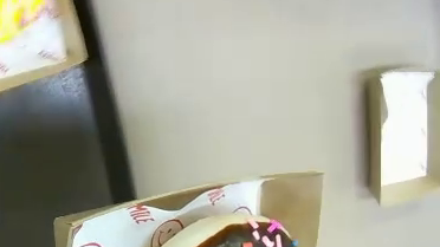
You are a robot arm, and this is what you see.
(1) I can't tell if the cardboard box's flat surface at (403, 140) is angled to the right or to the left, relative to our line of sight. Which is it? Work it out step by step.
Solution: Normal (right, down, forward): (0.41, 0.13, -0.90)
Result: to the right
